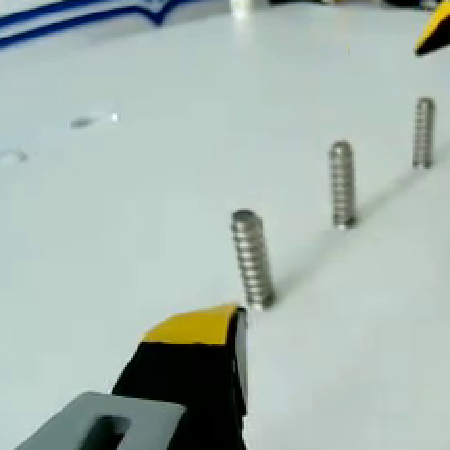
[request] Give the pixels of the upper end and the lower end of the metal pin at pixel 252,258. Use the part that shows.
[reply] 243,209 and 263,307
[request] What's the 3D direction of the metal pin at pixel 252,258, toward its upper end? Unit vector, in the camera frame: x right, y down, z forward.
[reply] x=-0.17, y=-0.86, z=-0.49
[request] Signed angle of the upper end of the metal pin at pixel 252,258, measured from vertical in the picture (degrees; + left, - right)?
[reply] 12
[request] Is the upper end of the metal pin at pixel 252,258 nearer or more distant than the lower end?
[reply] Nearer
